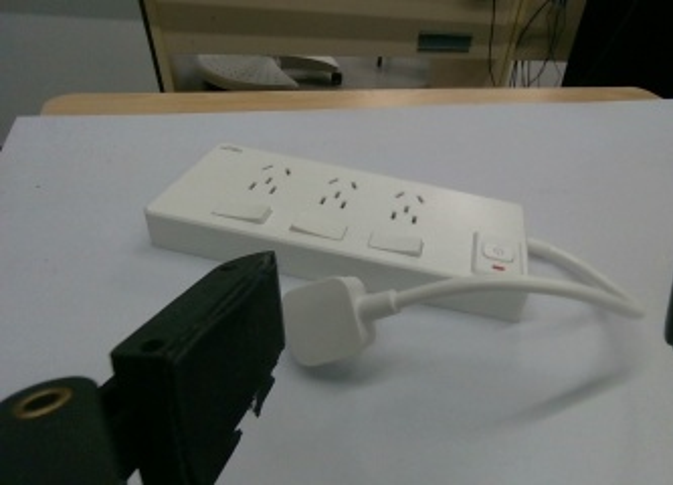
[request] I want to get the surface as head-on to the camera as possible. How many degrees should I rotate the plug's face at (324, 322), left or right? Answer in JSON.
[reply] {"turn": "right", "degrees": 27}
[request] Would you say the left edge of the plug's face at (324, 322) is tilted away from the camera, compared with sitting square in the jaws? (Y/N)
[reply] Y
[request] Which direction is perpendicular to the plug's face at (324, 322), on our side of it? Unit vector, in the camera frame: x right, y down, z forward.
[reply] x=-0.43, y=0.00, z=-0.90
